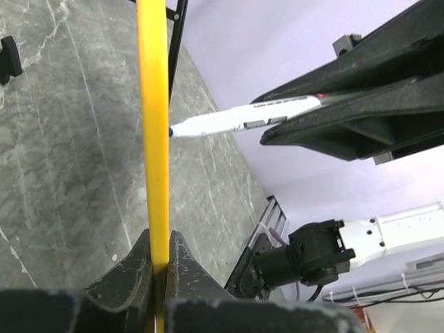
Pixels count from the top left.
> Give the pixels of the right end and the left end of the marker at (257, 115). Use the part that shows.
(360, 93) and (168, 134)
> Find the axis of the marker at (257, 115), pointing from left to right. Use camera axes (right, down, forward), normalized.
(0.84, -0.23, 0.49)
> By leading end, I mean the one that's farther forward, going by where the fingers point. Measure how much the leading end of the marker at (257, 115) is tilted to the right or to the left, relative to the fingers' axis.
to the right by 63 deg
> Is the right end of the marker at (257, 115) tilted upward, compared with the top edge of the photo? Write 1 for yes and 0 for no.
1
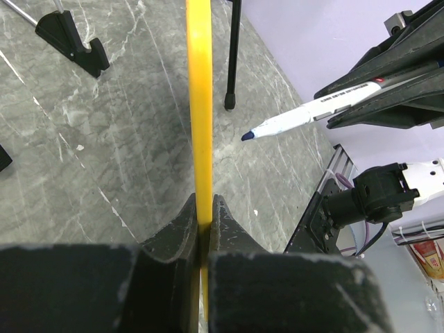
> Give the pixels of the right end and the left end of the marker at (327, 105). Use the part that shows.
(443, 60) and (241, 139)
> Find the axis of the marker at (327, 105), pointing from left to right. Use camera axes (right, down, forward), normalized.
(0.89, -0.37, 0.26)
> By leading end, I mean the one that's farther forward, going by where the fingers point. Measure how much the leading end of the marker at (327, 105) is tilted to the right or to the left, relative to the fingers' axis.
to the right by 62 deg
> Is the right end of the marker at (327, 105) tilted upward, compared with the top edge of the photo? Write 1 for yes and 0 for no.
1
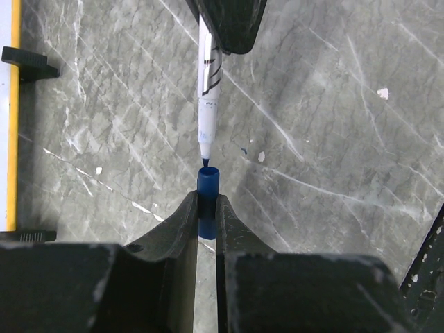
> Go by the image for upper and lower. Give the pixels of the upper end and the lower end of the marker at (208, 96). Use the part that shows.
(211, 16) and (205, 166)
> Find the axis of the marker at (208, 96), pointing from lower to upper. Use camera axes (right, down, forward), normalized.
(0.06, -0.91, -0.40)
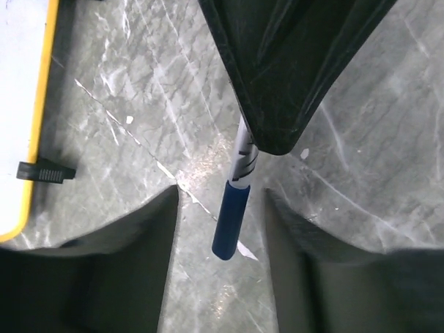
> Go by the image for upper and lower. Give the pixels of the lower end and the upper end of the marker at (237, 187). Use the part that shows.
(221, 259) and (252, 118)
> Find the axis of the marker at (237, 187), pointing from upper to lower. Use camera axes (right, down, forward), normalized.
(-0.15, 0.86, 0.49)
